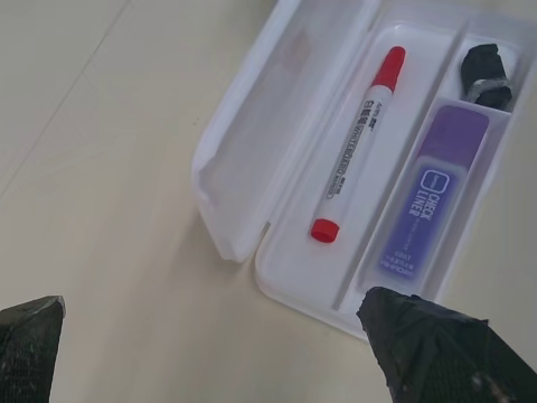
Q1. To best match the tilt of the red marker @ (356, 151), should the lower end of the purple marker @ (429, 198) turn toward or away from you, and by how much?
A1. turn it toward me by 2°

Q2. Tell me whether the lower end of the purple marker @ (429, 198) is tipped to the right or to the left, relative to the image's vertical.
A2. left

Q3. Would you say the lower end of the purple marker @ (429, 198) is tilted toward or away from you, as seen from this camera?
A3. toward

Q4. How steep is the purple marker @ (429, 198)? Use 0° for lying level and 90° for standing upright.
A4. 1°

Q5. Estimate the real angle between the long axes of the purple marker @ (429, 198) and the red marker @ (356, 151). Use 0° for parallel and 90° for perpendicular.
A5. 3°

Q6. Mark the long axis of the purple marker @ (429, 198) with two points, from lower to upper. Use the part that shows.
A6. (396, 279) and (466, 108)

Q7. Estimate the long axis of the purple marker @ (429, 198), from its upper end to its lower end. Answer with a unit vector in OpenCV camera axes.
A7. [-0.40, 0.83, -0.39]

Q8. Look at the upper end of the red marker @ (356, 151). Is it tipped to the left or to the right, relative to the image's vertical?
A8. right

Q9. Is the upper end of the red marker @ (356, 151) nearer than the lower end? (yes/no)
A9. no

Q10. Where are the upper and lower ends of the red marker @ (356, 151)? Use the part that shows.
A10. (398, 46) and (320, 241)

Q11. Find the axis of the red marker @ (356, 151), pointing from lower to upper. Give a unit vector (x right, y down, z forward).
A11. [0.36, -0.83, 0.43]

